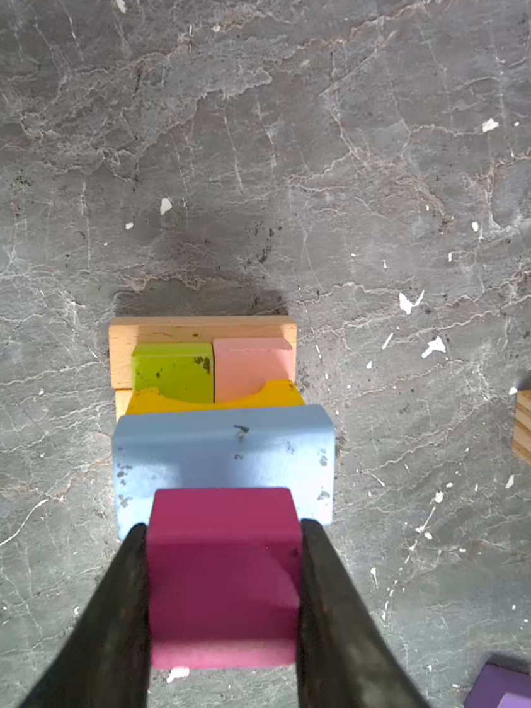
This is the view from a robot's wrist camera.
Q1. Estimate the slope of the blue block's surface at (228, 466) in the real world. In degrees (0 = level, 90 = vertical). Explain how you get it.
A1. Normal (right, down, forward): (0.17, 0.27, -0.95)
Up: (0.17, 0.30, -0.94)
Result: 2°

